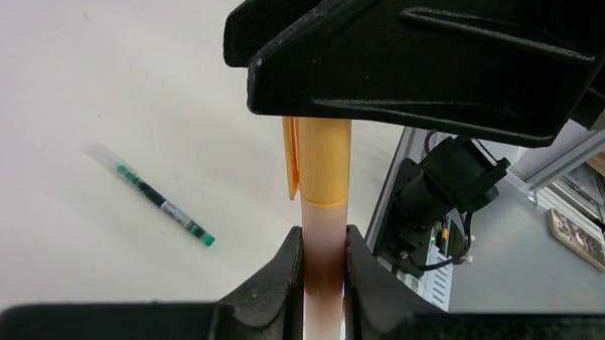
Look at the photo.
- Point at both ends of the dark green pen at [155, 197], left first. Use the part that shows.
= [92, 145] and [212, 244]
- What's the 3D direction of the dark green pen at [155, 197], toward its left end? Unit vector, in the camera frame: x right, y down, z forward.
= (-0.77, -0.63, 0.07)
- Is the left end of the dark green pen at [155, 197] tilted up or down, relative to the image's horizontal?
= Up
